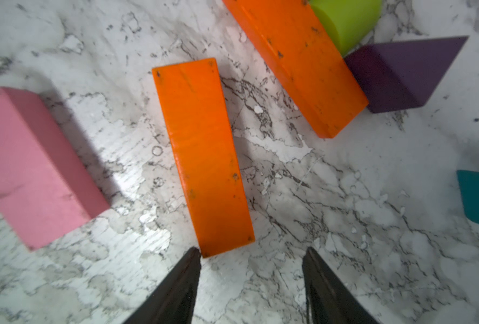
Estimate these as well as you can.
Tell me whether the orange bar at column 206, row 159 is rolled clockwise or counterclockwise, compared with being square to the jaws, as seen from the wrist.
Counterclockwise.
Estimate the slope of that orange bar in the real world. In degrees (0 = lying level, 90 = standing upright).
0°.
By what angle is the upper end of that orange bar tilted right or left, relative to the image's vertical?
14° left.
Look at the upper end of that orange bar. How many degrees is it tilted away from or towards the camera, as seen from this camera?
7° towards the camera.
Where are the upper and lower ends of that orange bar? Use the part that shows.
column 182, row 62 and column 229, row 251
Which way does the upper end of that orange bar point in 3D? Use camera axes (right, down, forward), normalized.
[-0.23, -0.96, -0.15]
